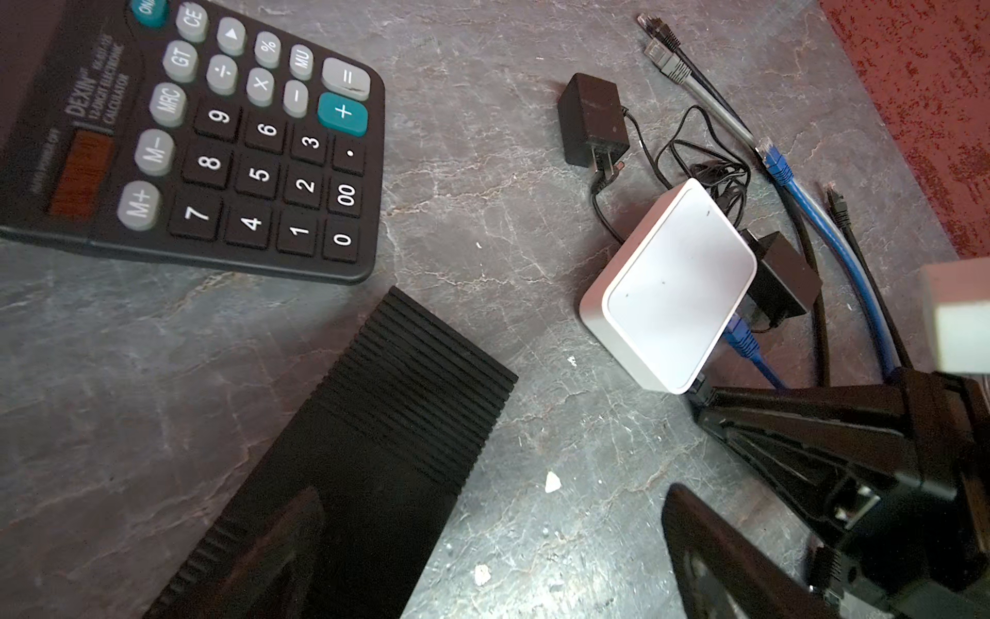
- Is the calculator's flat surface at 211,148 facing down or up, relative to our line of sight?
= Up
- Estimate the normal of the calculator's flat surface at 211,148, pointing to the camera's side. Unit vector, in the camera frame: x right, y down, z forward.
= (0.46, -0.29, -0.84)
